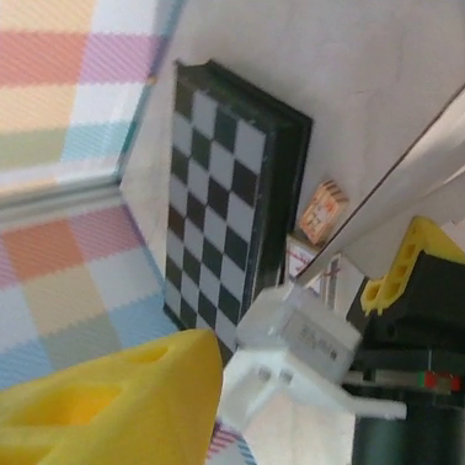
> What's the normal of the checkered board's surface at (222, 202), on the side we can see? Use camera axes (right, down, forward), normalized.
[-0.82, 0.27, -0.50]
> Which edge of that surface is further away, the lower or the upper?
Lower
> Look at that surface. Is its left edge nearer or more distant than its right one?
More distant
